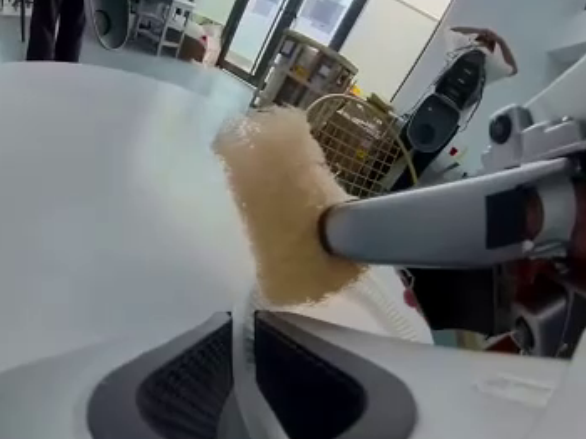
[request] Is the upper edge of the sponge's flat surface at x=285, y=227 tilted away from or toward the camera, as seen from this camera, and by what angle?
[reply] Toward the camera by 6 degrees.
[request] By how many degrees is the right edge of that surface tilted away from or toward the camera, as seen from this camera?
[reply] Toward the camera by 3 degrees.
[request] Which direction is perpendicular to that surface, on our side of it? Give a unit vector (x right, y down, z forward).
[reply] (-0.02, 0.07, -1.00)
